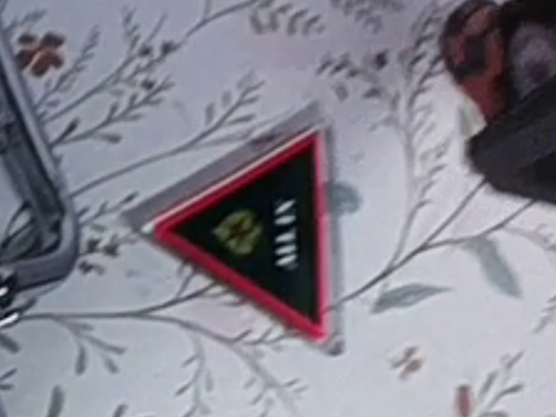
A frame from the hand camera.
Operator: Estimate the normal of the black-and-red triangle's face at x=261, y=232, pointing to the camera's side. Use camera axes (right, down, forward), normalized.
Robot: [0.41, -0.20, -0.89]
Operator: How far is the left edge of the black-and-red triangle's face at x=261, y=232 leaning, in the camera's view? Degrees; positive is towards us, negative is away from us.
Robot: 24
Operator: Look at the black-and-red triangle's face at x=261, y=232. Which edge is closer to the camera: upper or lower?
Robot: lower
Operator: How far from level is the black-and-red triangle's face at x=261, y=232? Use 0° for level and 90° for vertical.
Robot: 2 deg
